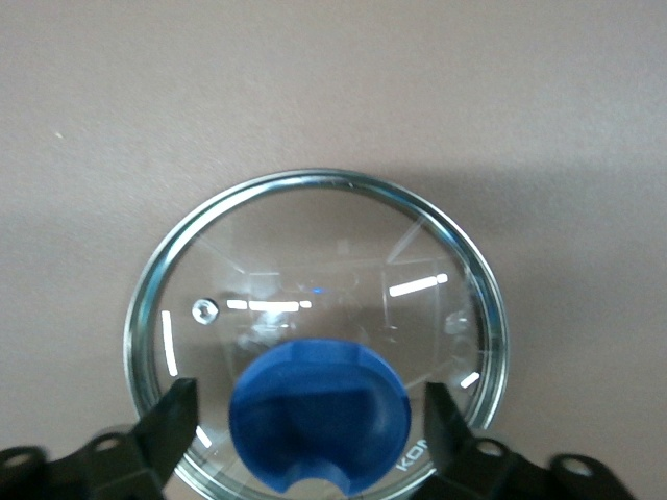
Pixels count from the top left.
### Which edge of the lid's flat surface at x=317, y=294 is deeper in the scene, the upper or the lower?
Lower

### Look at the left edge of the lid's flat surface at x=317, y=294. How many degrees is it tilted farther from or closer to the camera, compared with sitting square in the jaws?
Closer by 2°

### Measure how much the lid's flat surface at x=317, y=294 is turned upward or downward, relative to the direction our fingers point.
Down by 3°

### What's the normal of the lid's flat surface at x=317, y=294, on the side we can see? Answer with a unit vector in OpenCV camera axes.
(0.03, 0.13, -0.99)

